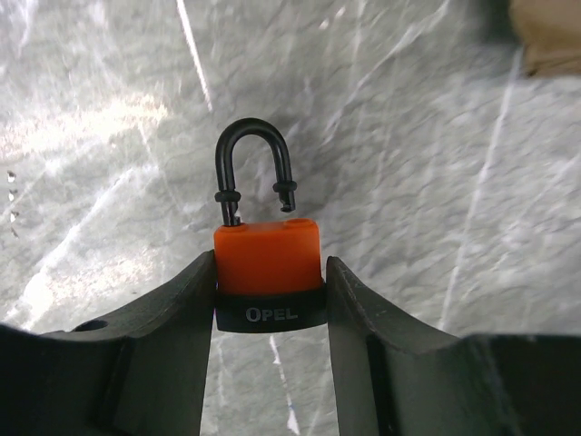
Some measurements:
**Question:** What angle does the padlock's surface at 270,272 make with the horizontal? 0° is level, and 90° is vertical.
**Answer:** 17 deg

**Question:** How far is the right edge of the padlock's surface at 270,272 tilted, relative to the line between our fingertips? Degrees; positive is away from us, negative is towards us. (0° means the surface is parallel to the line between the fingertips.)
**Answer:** 4

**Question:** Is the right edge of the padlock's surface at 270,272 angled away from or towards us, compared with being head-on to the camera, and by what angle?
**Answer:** 0 deg

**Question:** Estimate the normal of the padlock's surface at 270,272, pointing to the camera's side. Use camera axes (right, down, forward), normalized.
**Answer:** (0.06, 0.03, -1.00)

